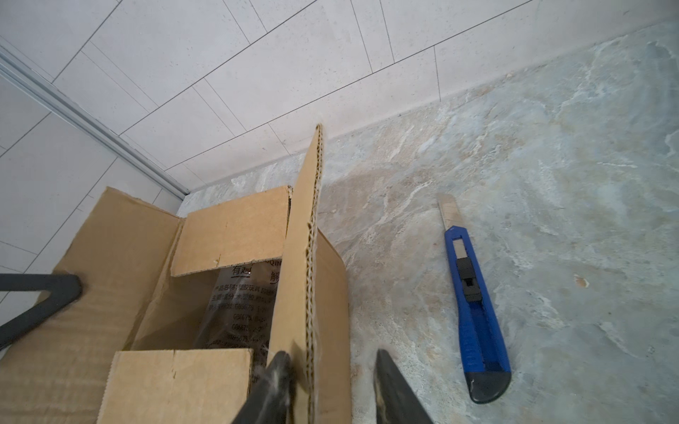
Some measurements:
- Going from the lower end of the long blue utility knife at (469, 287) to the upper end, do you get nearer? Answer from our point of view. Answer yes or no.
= no
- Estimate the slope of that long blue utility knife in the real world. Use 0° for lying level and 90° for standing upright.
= 3°
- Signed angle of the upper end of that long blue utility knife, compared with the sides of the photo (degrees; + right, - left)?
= -13
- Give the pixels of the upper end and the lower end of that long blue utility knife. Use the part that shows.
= (446, 192) and (496, 405)
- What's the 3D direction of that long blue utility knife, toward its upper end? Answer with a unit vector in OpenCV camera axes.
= (0.07, -0.77, 0.64)
